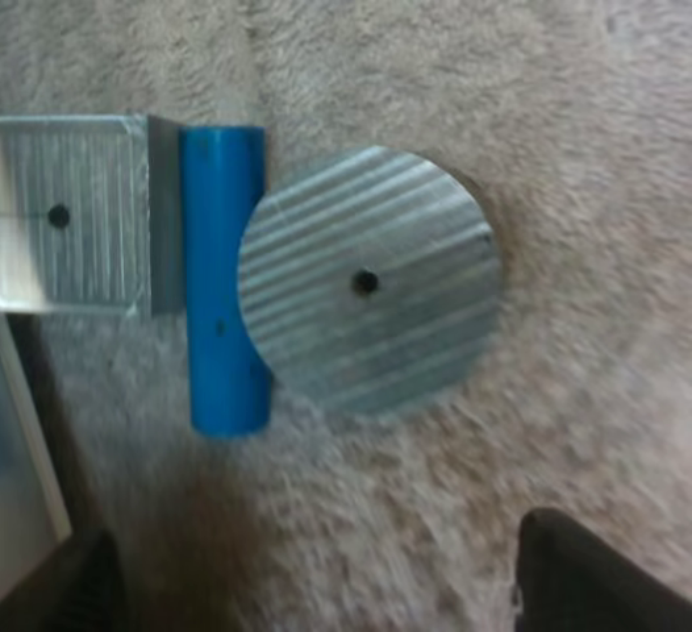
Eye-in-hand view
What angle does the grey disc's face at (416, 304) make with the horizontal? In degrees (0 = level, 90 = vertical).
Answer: 1°.
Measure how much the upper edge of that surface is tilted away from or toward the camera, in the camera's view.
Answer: Toward by 8°.
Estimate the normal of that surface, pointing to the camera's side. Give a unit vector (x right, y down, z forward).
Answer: x=-0.22, y=0.15, z=-0.96
